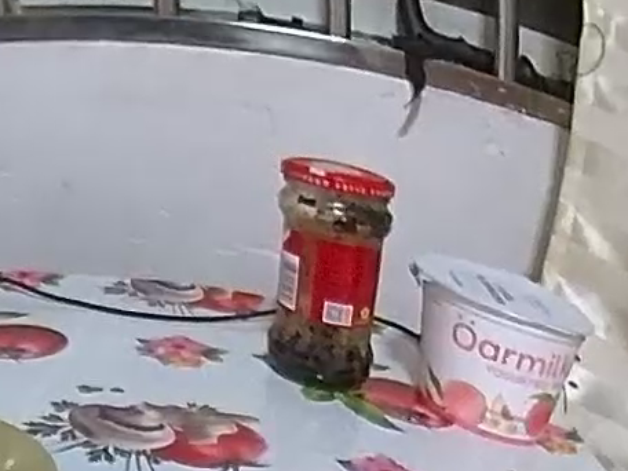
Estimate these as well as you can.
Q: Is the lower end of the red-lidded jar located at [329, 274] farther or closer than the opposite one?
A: Farther.
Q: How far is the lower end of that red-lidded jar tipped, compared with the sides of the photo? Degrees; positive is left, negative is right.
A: 3
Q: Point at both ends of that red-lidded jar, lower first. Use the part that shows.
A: [322, 388] and [332, 161]
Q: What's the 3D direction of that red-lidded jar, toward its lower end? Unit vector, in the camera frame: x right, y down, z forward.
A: (-0.09, 0.98, 0.20)
